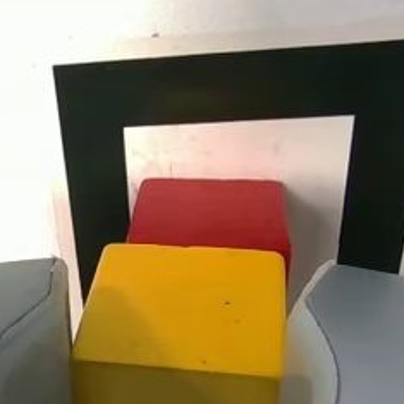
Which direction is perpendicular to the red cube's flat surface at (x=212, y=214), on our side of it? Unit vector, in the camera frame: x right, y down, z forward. (0.03, -0.92, -0.38)
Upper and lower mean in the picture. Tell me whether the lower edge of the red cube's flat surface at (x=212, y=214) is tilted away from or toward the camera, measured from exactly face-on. toward the camera
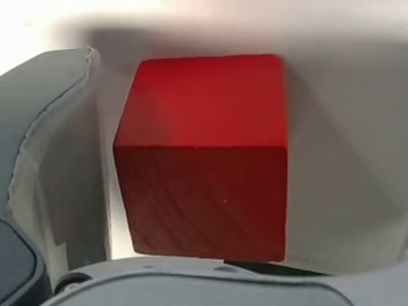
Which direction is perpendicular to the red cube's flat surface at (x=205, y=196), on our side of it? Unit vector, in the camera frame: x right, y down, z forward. (-0.07, 0.56, -0.83)
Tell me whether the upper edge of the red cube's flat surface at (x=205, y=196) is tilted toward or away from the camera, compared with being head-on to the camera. toward the camera
